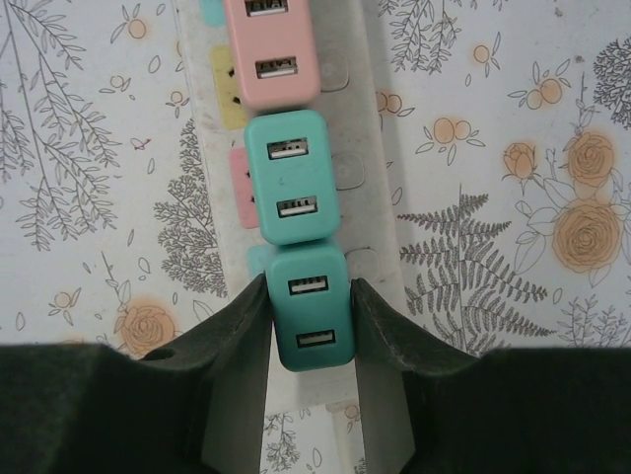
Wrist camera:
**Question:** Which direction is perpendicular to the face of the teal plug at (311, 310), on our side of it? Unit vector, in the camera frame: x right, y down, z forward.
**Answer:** (0.09, 0.11, -0.99)

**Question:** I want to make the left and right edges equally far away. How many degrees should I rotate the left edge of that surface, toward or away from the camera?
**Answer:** turn it away from the camera by 5 deg

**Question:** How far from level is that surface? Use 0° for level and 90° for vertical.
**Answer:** 1 deg

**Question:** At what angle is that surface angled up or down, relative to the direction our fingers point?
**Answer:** up by 44 deg

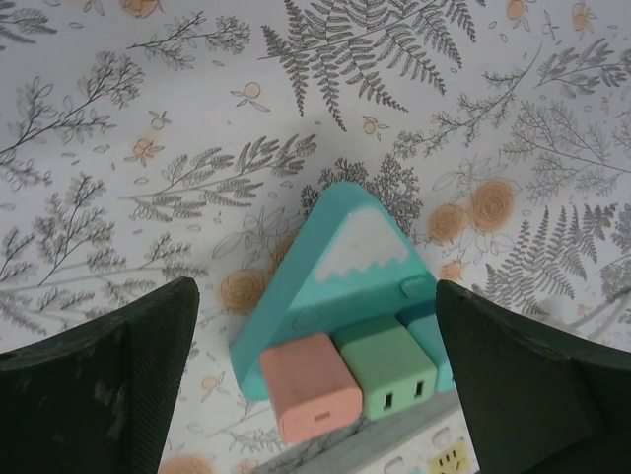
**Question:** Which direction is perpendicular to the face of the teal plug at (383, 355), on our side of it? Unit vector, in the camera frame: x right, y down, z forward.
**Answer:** (-0.03, -0.83, -0.55)

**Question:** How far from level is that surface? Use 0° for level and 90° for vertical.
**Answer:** 74 deg

